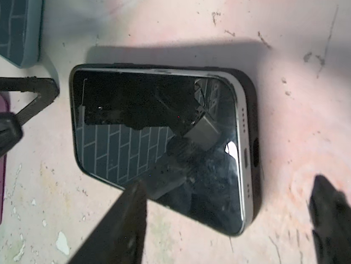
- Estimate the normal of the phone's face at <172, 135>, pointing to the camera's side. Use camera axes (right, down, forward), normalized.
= [-0.67, 0.28, -0.69]
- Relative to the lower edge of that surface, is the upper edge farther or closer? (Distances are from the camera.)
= Closer
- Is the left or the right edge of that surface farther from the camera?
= The left edge
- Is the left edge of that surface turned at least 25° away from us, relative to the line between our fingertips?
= Yep
